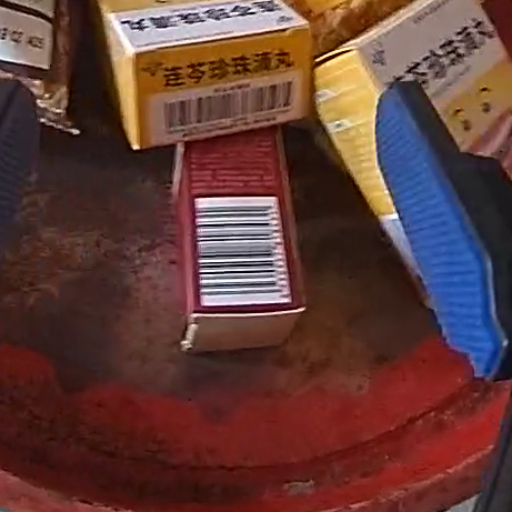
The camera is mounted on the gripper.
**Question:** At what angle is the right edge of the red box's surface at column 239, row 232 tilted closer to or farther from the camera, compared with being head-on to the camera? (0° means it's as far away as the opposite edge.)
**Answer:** farther by 7 degrees

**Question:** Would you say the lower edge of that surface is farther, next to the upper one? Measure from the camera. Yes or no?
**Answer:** no

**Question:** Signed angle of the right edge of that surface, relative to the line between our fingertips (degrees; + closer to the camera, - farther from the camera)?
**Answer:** -3

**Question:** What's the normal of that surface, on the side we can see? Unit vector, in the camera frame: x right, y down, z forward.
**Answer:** [0.12, -0.41, -0.90]

